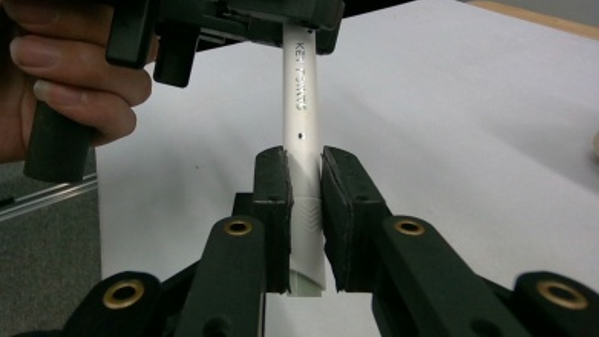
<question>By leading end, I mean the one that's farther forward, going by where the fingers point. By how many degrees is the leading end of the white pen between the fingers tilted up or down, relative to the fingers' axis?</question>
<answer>up by 51 deg</answer>
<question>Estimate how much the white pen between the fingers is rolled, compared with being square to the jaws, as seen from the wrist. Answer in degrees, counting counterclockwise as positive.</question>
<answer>2</answer>
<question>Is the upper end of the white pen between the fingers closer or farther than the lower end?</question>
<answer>farther</answer>
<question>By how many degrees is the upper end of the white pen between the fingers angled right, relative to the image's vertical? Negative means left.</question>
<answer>-3</answer>
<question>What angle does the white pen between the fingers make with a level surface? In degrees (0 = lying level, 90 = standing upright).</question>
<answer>29 deg</answer>
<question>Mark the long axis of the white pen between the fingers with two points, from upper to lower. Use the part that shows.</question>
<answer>column 295, row 24 and column 311, row 294</answer>
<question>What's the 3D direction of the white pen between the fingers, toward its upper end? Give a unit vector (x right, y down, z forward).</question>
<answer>x=-0.05, y=-0.95, z=0.32</answer>
